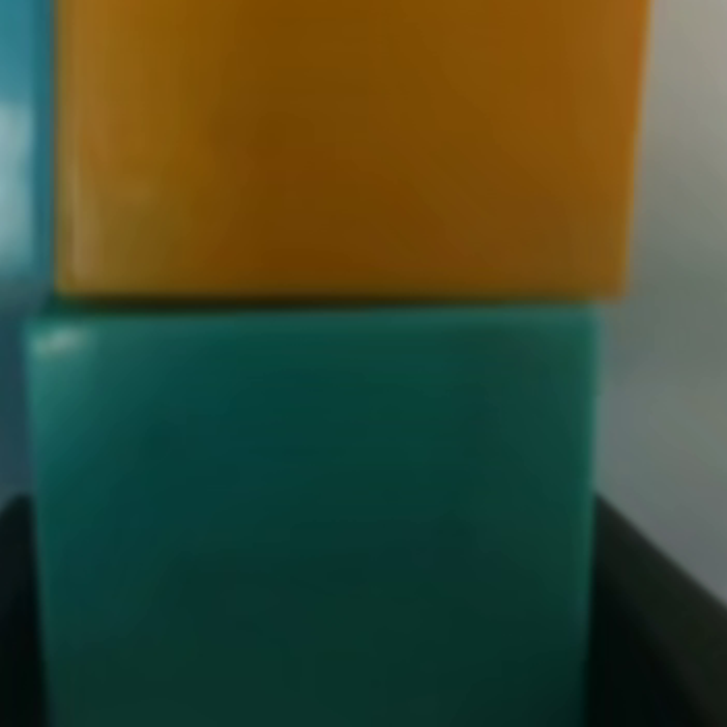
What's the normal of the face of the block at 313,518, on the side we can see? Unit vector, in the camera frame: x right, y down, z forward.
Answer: [0.15, 0.30, -0.94]
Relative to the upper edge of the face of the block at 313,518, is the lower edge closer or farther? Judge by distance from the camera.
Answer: Farther
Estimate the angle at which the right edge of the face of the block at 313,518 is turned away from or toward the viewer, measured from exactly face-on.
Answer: 7 deg away
